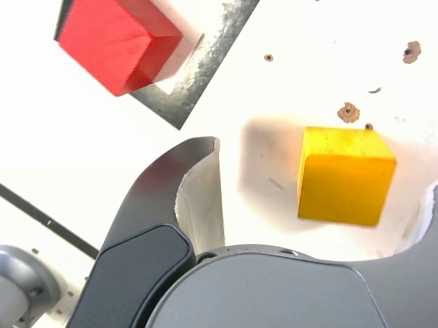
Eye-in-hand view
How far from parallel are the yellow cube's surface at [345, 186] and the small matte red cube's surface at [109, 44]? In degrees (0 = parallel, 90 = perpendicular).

2°

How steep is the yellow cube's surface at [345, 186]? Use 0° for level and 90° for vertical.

1°

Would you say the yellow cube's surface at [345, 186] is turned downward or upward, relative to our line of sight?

down

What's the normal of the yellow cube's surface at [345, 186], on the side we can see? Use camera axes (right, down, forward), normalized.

(-0.25, 0.44, -0.86)

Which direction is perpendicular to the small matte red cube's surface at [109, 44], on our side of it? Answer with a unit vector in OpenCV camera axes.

(-0.24, 0.42, -0.87)

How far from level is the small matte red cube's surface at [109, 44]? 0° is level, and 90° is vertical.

1°

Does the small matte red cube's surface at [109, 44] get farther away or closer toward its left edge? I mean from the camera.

farther away

